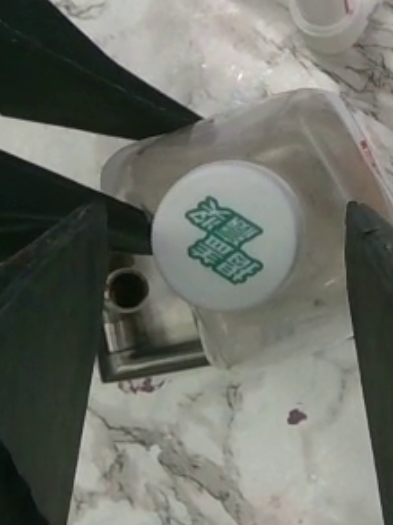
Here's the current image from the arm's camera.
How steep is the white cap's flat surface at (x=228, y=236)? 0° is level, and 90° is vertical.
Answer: 9 degrees
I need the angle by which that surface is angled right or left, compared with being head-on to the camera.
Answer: left by 6 degrees
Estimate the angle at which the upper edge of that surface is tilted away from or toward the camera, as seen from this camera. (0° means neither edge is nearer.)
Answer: toward the camera by 7 degrees
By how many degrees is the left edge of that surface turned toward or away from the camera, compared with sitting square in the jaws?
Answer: away from the camera by 4 degrees
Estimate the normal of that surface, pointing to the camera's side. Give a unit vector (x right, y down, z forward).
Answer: (-0.15, 0.16, -0.98)
